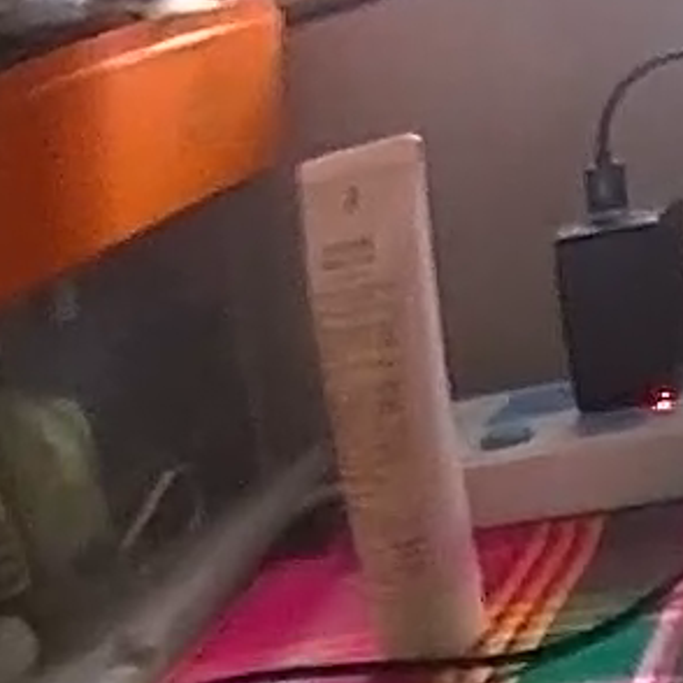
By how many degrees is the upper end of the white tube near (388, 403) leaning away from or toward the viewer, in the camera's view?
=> toward by 9°
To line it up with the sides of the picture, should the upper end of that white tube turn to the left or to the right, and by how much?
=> turn it right by 8°
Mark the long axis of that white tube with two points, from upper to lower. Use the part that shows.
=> (360, 144) and (437, 661)
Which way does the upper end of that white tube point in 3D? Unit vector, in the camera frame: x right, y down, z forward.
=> [-0.22, -0.97, -0.10]
